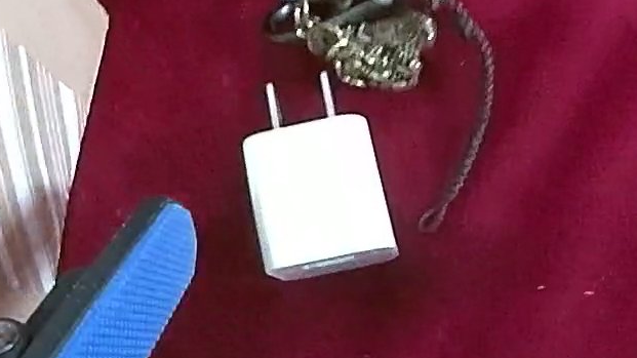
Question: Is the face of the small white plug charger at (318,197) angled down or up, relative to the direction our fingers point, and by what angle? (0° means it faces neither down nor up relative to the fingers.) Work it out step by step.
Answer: Normal (right, down, forward): (-0.18, -0.19, -0.96)
Fingers: (0.20, -0.49, 0.85)
Result: 41° up

